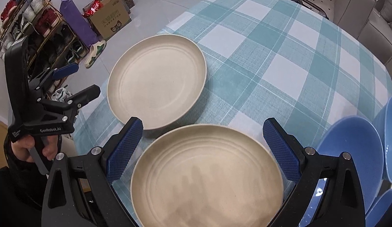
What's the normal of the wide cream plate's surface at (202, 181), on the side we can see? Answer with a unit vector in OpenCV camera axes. [-0.18, -0.25, -0.95]
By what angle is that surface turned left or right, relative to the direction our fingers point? 11 deg left
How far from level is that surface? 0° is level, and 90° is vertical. 3 deg
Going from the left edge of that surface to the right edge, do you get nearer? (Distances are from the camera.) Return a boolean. true
